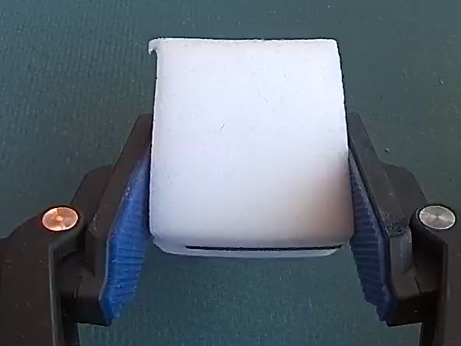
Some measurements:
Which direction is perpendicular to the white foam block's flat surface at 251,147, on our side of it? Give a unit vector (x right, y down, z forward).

x=0.04, y=-0.25, z=-0.97

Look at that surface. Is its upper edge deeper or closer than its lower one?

deeper

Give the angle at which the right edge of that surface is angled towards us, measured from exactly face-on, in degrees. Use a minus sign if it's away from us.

-5

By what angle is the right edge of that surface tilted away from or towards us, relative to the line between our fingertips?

4 degrees away

